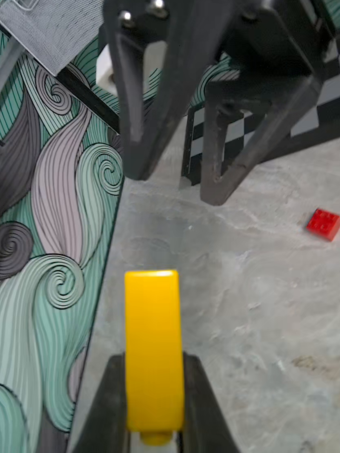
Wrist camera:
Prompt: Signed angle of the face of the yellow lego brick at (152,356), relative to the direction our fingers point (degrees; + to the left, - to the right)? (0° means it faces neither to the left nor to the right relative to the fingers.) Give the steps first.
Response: Normal (right, down, forward): (0.04, -0.22, -0.97)
Fingers: (-0.06, -0.49, 0.87)
Result: 1

